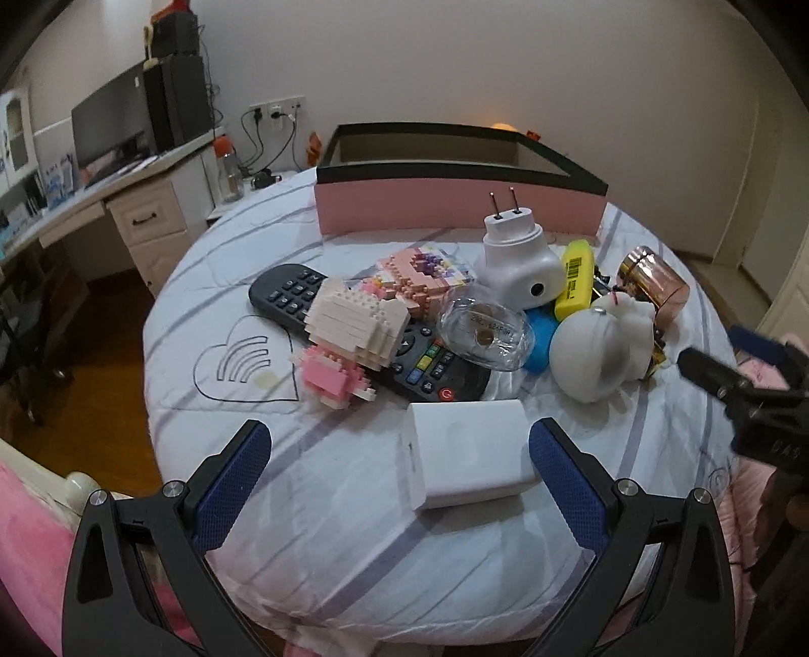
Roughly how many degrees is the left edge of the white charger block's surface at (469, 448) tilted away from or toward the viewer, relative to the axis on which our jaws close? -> toward the viewer by 4°
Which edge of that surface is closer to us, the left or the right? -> the left edge
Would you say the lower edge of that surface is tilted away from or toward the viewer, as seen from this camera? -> toward the viewer
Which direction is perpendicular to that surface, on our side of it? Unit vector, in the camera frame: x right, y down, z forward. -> x=0.11, y=-0.66, z=-0.75
